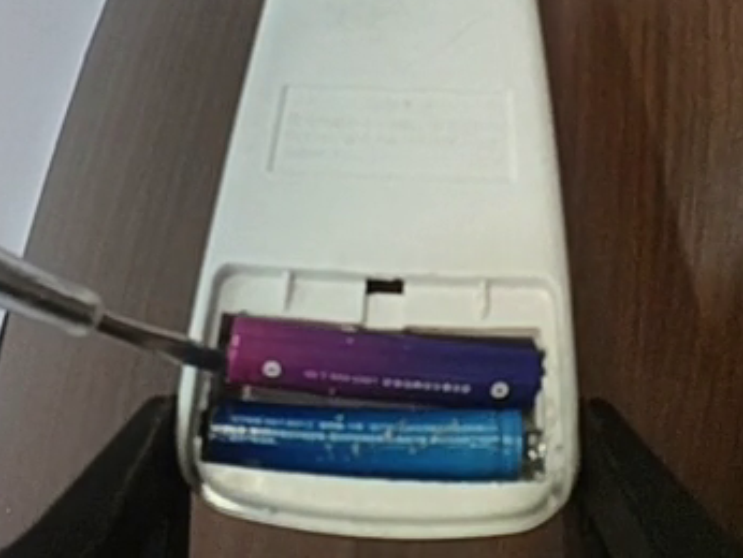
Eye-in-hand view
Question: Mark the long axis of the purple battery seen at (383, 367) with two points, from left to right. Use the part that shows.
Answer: (227, 349) and (540, 375)

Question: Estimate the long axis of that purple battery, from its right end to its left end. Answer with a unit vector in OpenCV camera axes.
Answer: (-1.00, -0.08, 0.05)

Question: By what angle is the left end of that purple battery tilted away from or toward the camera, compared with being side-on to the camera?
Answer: away by 1 deg

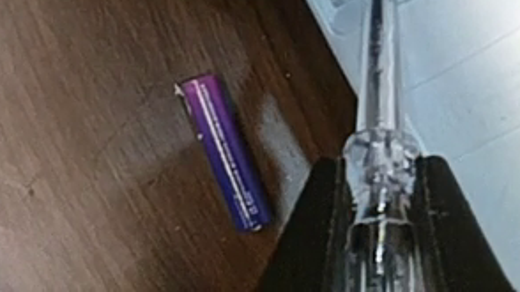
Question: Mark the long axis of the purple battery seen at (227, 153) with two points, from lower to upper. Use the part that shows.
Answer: (260, 229) and (197, 76)

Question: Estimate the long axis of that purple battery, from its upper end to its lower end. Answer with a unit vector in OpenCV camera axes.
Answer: (0.37, 0.93, 0.04)

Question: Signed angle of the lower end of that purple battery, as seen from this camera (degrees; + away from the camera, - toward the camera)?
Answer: 2

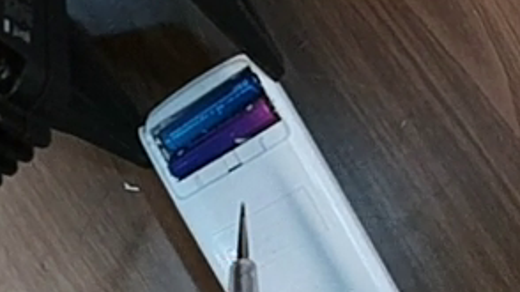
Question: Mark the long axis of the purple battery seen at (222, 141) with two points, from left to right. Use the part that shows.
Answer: (172, 174) and (272, 108)

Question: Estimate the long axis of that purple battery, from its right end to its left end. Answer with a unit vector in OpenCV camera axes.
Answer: (-0.82, 0.53, 0.23)

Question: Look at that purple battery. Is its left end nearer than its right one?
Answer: no

